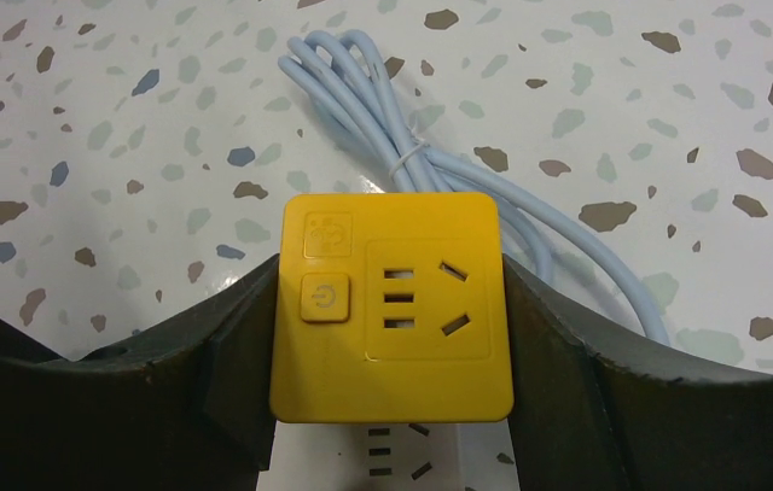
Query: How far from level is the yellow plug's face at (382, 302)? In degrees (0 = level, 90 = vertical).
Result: 7 degrees
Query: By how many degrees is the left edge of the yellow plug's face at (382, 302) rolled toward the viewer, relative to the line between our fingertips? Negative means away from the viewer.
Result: -3
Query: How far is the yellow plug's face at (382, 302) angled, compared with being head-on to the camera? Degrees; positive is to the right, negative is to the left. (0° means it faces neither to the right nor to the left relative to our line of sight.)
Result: -5
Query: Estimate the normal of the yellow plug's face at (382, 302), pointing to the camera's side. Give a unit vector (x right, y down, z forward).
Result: x=-0.07, y=-0.22, z=-0.97
